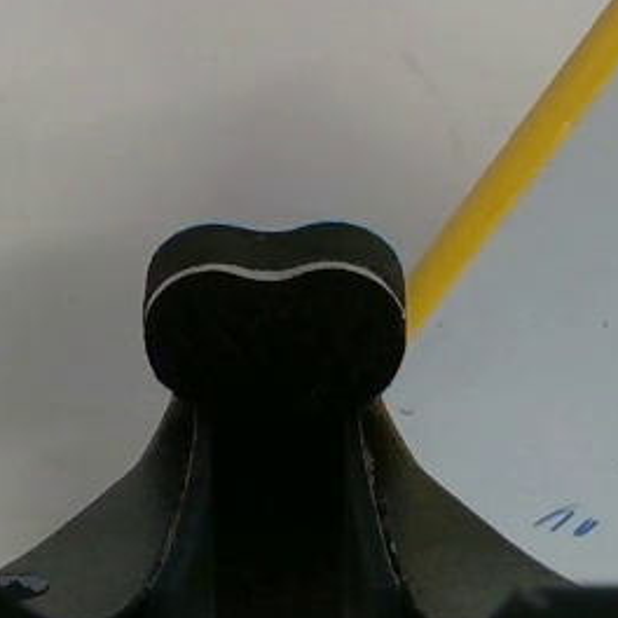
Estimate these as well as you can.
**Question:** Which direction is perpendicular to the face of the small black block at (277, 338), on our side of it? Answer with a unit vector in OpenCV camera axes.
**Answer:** (-0.03, 0.38, -0.93)

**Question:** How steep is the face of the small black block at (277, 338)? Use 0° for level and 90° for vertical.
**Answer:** 36°

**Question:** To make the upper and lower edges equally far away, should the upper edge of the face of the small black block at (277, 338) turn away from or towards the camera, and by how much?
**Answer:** Turn it 24° away from the camera

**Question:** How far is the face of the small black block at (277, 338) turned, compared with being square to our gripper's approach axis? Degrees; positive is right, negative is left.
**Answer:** -3

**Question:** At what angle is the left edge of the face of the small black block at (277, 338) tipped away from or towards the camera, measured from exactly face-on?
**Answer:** 4° away

